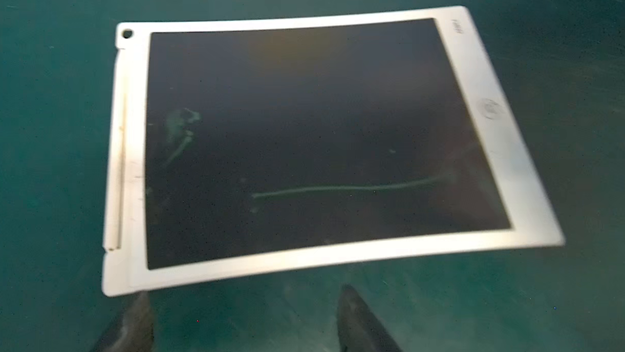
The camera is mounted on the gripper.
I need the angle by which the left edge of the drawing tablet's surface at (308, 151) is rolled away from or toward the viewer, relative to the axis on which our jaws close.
toward the viewer by 3°
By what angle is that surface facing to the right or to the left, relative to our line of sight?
to the right by 13°
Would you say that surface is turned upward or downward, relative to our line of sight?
upward
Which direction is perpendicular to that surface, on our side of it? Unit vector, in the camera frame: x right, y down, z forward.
[0.23, -0.22, -0.95]
